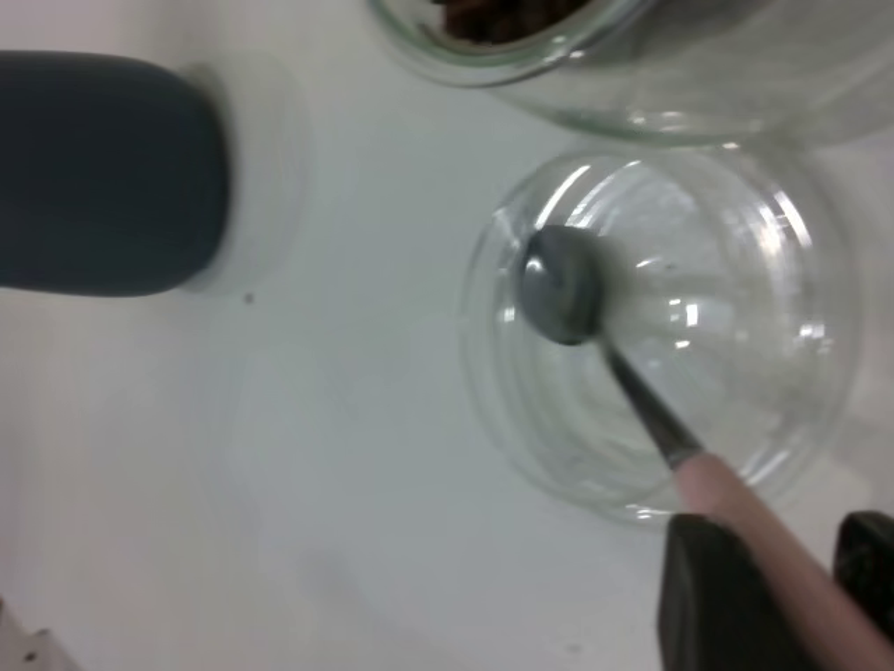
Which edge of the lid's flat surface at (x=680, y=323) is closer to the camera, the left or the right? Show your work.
Normal (right, down, forward): x=-0.74, y=0.06, z=-0.67
Result: Right

